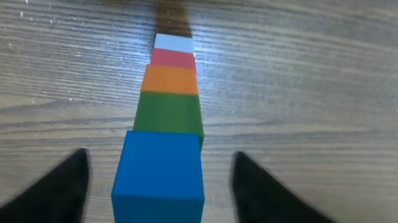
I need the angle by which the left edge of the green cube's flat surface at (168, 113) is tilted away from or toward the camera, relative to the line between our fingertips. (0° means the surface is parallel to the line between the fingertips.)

Toward the camera by 1 deg

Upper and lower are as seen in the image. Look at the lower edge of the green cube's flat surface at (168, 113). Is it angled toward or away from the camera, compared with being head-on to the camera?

Toward the camera

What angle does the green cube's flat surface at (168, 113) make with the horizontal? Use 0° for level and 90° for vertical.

85 deg

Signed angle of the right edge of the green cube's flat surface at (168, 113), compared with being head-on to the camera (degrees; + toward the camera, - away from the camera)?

-6

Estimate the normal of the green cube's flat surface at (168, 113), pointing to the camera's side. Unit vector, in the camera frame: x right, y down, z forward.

(0.13, -0.76, -0.64)

